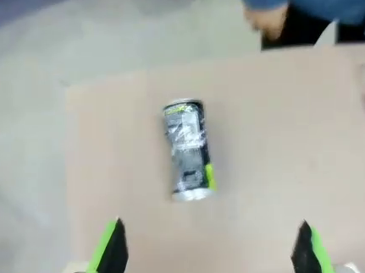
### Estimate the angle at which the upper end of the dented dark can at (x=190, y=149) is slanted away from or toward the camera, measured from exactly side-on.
Away from the camera by 16 degrees

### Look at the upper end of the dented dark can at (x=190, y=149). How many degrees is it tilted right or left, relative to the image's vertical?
Left by 9 degrees

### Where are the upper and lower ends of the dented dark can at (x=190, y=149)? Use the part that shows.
(x=182, y=99) and (x=198, y=199)

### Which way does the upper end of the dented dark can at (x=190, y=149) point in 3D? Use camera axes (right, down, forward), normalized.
[-0.14, -0.94, 0.31]

